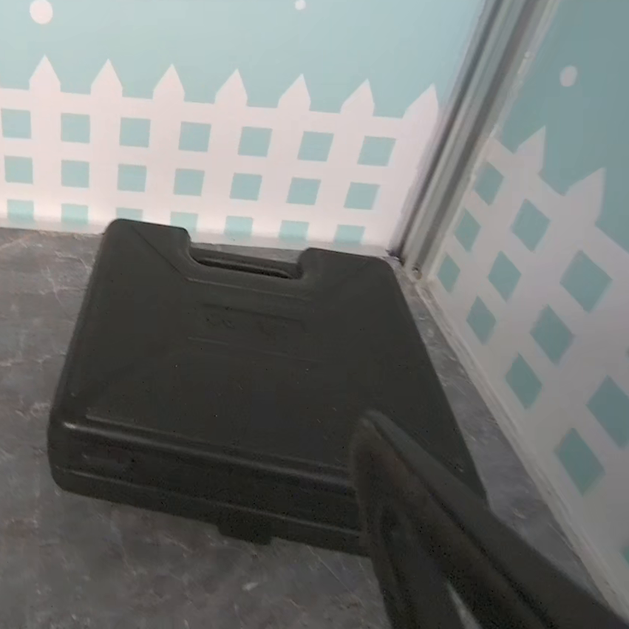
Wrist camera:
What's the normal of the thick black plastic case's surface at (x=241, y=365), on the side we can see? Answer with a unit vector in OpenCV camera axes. x=0.28, y=-0.70, z=-0.66
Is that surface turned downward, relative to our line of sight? No
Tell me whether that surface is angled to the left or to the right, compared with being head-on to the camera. Right
